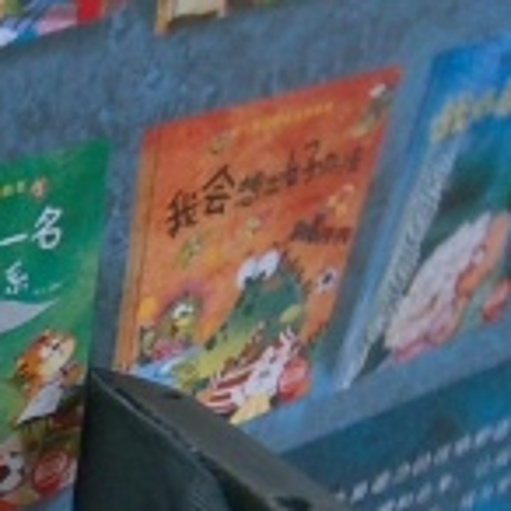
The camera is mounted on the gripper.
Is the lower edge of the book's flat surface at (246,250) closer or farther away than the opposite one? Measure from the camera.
Farther away
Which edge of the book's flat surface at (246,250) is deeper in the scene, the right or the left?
The right edge
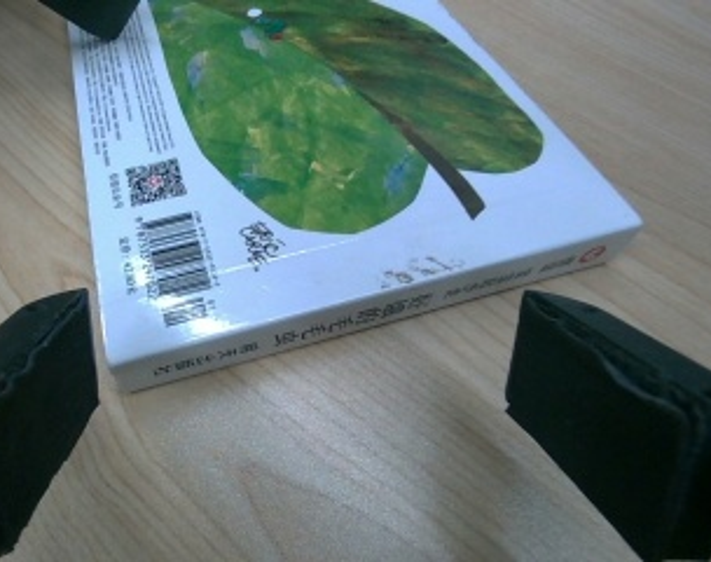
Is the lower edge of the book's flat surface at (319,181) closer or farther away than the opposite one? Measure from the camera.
Closer
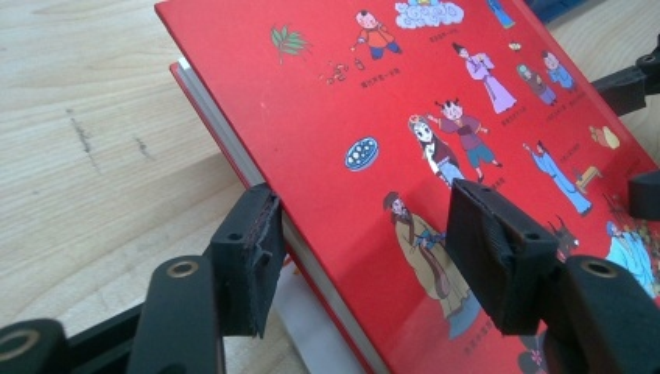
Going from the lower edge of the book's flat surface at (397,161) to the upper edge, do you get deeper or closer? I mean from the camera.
Deeper
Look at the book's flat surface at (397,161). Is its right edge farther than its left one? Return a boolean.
True
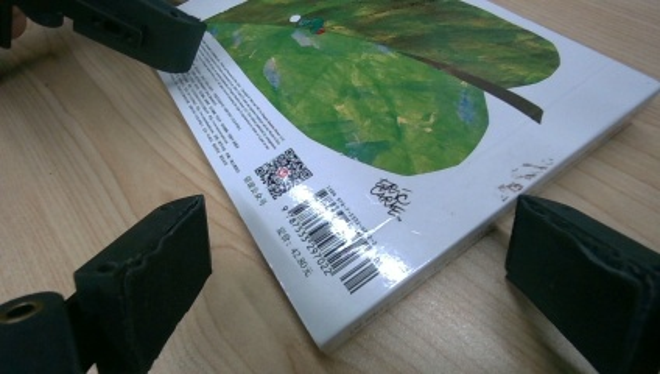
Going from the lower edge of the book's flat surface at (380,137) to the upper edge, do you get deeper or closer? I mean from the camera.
Deeper
